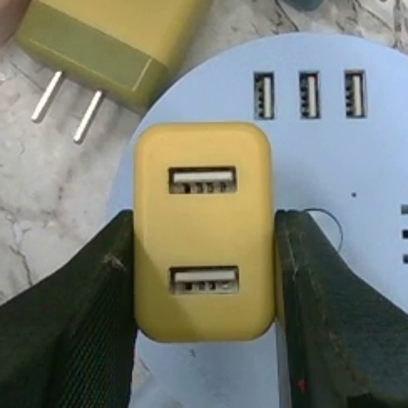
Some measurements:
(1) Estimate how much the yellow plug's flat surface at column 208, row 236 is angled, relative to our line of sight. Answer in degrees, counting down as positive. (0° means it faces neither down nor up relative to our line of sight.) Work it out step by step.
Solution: Normal (right, down, forward): (0.00, 0.01, -1.00)
Result: 3
